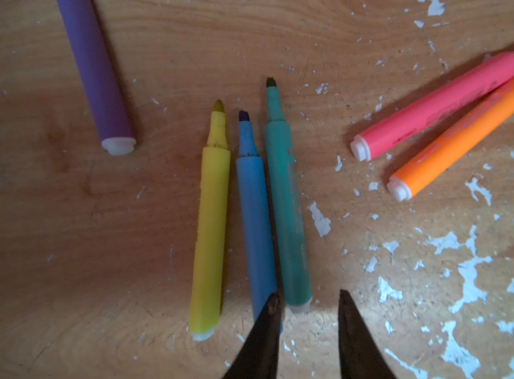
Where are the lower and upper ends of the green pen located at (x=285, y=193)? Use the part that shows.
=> (x=300, y=313) and (x=270, y=77)
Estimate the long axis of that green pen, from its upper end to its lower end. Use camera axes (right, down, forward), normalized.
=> (0.13, 0.99, -0.04)
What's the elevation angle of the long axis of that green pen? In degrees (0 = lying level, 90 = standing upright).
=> 1 degree
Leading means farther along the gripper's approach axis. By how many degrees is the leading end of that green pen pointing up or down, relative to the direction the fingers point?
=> up by 61 degrees
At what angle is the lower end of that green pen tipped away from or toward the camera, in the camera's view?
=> 0 degrees
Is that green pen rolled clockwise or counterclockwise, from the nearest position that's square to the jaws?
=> counterclockwise
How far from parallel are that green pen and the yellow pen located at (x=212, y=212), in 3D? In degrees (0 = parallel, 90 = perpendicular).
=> 12 degrees
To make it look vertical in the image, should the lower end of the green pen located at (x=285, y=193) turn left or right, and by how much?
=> turn it left by 7 degrees
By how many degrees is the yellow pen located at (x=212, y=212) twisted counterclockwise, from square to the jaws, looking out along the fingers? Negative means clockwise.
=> -4
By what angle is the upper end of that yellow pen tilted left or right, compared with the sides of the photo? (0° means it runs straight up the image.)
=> right by 4 degrees
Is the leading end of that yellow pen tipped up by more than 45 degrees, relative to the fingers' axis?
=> yes
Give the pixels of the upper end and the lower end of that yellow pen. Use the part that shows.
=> (x=220, y=100) and (x=203, y=340)
